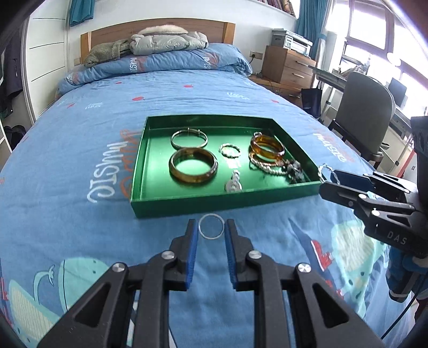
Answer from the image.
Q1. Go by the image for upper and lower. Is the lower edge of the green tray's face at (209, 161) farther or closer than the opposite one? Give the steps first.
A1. Normal (right, down, forward): (0.12, -0.71, -0.70)
Result: Closer

